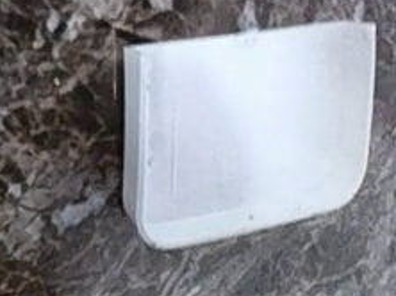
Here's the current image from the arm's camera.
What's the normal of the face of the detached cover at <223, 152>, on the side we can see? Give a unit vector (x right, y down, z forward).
[0.59, 0.06, -0.80]

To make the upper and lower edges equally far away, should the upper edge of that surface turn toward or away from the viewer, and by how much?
turn it away from the viewer by 4 degrees

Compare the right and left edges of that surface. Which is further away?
the right edge

